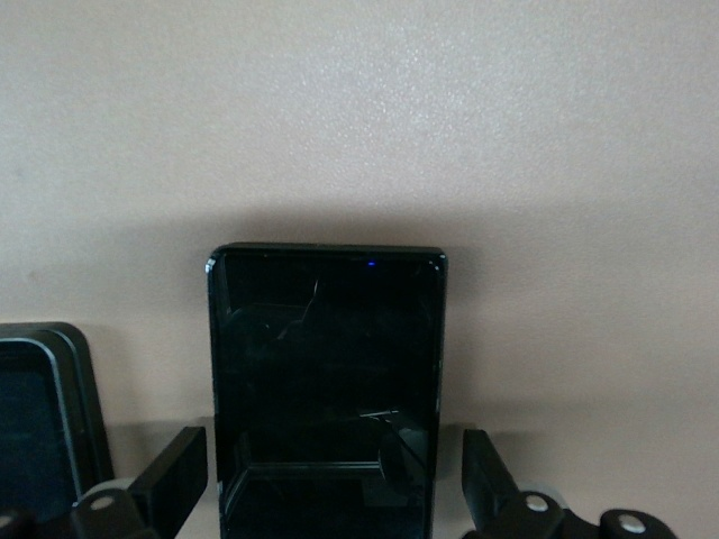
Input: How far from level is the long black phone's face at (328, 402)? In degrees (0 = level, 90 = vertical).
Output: 3°.
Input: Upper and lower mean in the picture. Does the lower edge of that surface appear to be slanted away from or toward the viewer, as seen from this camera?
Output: Away from the viewer.
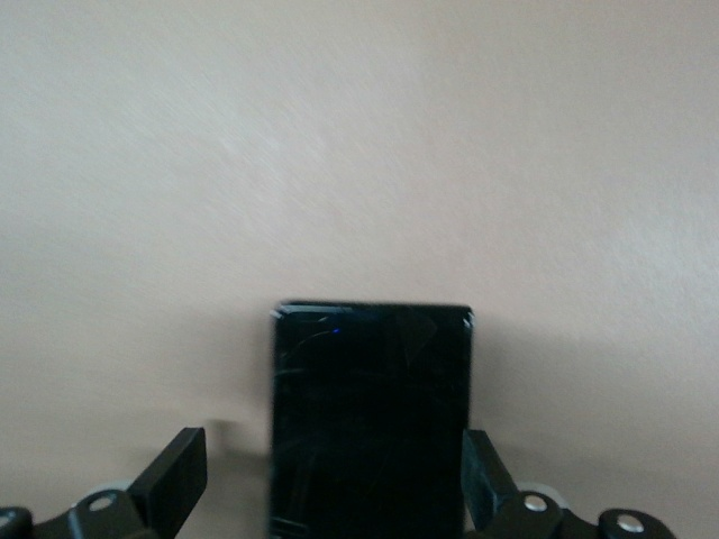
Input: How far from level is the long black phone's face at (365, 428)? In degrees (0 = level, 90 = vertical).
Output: 4°.
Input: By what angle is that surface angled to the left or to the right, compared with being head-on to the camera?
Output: To the left by 1°.
